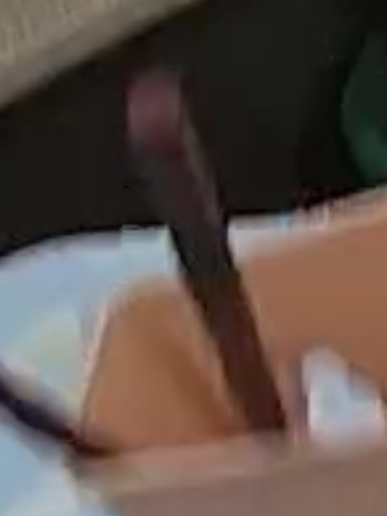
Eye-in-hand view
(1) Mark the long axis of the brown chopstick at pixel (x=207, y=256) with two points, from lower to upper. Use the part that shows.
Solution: (x=271, y=440) and (x=147, y=70)
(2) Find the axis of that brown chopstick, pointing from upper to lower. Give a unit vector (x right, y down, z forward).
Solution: (0.21, 0.59, 0.78)
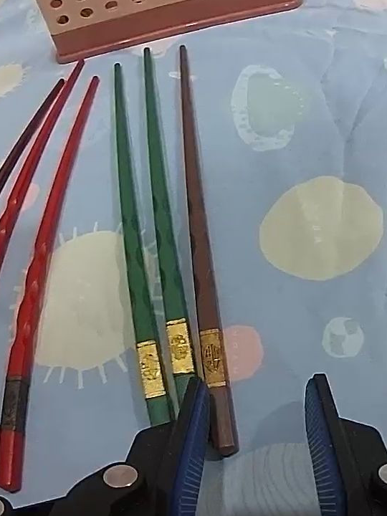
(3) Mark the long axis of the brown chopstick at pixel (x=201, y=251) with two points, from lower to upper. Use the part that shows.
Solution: (x=228, y=457) and (x=182, y=46)
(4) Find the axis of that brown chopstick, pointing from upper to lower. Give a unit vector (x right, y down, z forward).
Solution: (0.08, 0.79, -0.61)
